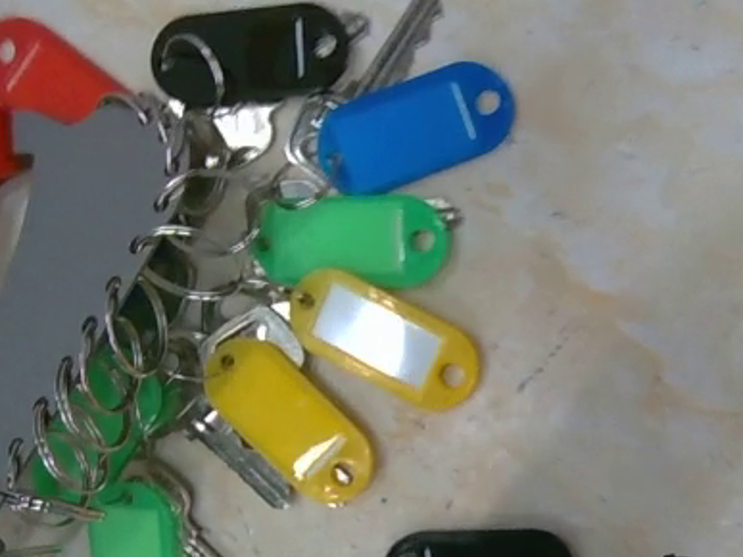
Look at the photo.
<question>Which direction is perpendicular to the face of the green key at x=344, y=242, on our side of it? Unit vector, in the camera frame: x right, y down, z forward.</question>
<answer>x=-0.27, y=-0.13, z=-0.95</answer>
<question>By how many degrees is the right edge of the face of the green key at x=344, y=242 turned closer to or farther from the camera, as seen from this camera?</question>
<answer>Closer by 18°.</answer>
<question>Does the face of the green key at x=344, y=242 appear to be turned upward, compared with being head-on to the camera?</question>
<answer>Yes.</answer>
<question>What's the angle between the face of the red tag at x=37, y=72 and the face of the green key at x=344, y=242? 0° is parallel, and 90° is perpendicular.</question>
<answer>6°.</answer>
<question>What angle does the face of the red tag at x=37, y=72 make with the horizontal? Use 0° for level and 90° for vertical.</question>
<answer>4°.</answer>
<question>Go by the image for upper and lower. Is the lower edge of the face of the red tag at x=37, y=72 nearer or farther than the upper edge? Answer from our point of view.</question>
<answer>Nearer.</answer>
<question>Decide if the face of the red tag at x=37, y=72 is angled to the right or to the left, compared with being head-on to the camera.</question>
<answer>Left.</answer>
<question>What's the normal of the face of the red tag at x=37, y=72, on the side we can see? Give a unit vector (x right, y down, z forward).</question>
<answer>x=-0.33, y=-0.20, z=-0.92</answer>
